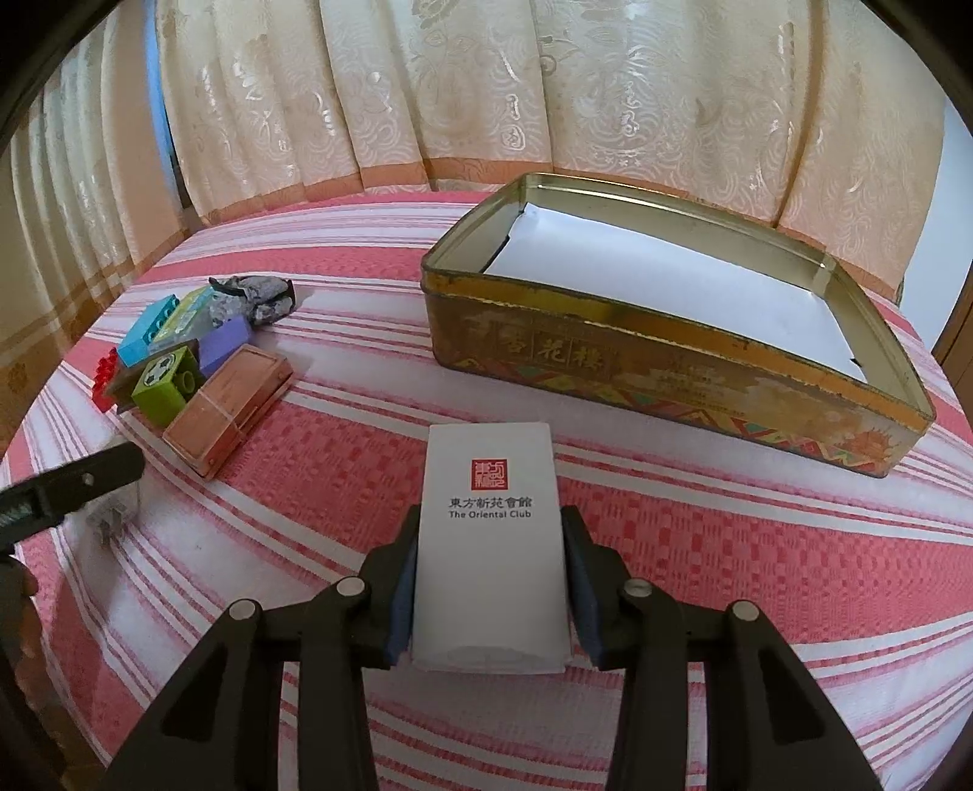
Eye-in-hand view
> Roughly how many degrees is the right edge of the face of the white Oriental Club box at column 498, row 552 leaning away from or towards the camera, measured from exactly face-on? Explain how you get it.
Normal (right, down, forward): x=-0.02, y=-0.67, z=-0.74
Result: 0 degrees.
